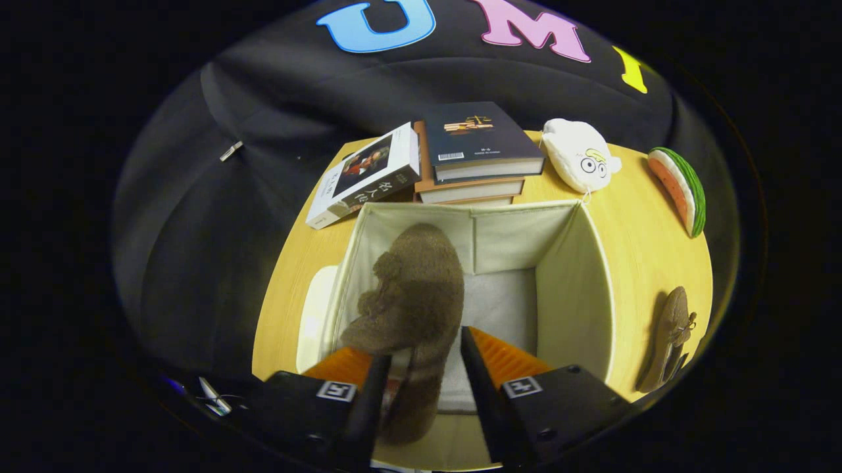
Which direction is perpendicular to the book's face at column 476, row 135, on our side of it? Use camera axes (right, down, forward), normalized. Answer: x=-0.21, y=-0.49, z=-0.84
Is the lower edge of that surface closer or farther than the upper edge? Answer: Closer.
